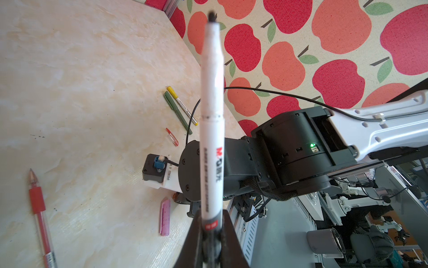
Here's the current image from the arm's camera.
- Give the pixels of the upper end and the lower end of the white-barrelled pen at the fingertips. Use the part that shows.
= 212,11 and 211,266
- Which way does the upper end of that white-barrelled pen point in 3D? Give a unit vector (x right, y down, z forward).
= (0.01, -0.95, -0.31)
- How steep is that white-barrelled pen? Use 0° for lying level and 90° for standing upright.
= 37°.
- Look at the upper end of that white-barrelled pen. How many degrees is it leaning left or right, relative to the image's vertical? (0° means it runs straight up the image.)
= 0°.
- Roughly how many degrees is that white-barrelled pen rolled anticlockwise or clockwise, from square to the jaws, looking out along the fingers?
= 0°.
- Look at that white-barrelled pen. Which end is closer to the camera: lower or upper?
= Upper.
